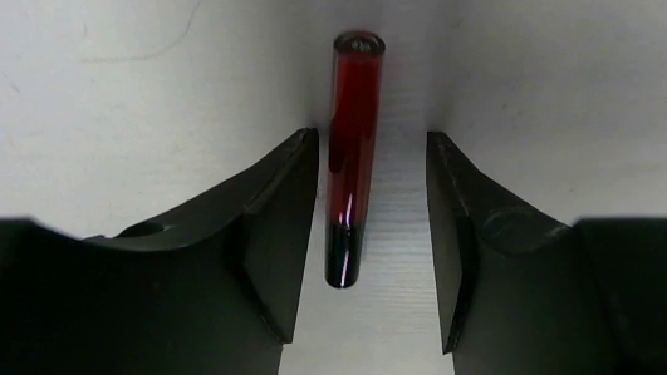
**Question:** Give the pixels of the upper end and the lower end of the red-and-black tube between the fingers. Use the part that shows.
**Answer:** x=359, y=30 and x=340, y=289

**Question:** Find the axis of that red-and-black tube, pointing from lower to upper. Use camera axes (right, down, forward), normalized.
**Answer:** [0.03, -0.68, -0.73]

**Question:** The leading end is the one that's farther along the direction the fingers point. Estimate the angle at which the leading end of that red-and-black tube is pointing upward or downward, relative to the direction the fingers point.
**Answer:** 75 degrees up

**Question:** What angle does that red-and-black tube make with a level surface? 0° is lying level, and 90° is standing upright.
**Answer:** 3 degrees

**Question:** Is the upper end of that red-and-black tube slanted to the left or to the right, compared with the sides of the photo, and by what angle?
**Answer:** 4 degrees right

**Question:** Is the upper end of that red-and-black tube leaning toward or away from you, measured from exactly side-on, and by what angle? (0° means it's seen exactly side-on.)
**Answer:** 47 degrees toward

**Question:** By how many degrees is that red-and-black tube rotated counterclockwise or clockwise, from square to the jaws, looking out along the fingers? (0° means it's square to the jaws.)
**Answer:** 6 degrees CW

